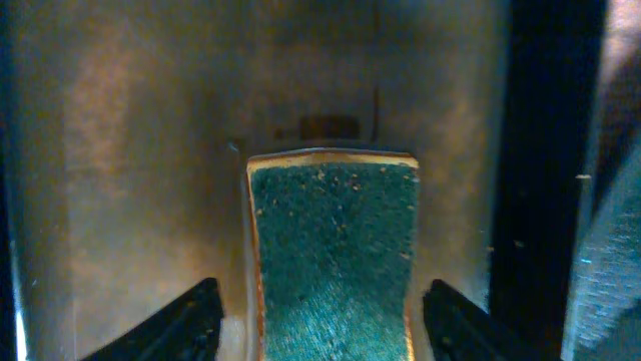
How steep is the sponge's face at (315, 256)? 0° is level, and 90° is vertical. 1 degree
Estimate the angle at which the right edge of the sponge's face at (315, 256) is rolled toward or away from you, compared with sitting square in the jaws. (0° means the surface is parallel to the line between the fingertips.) Away by 3 degrees
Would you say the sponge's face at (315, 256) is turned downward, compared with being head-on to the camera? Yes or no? Yes
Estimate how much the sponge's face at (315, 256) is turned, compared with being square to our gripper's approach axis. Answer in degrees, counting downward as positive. -20
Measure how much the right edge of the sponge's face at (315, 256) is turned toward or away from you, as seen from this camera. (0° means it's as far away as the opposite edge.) Away by 2 degrees
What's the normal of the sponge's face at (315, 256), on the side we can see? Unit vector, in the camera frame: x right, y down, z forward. [0.04, 0.11, -0.99]
